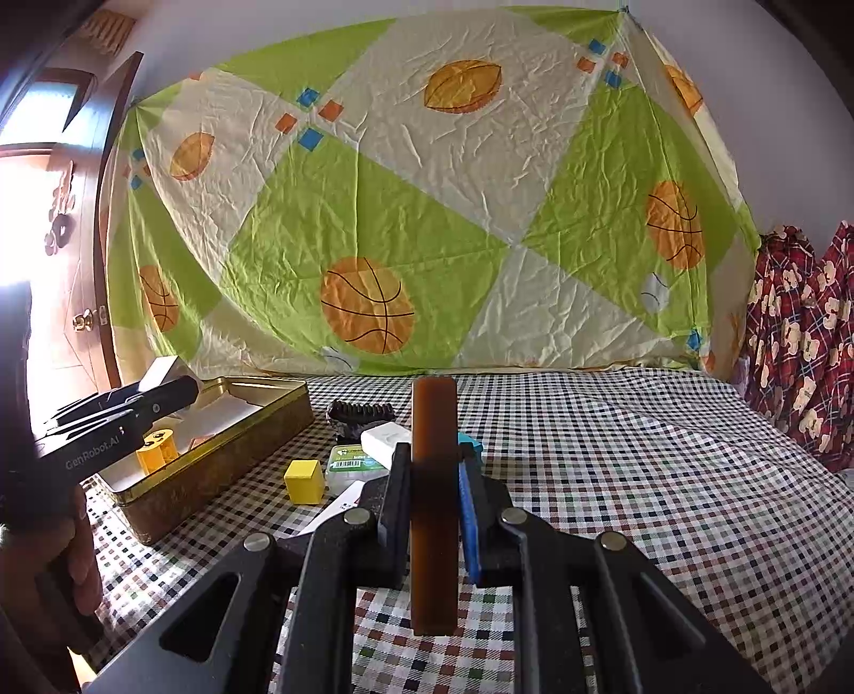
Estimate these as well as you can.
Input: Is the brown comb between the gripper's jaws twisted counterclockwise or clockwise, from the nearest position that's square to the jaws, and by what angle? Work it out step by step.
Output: Ends: upper (433, 377); lower (437, 636)
Axis, lower to upper (right, down, forward): x=0.00, y=-0.89, z=0.45
Fingers: x=0.01, y=-0.20, z=0.98
Result: counterclockwise by 1 deg
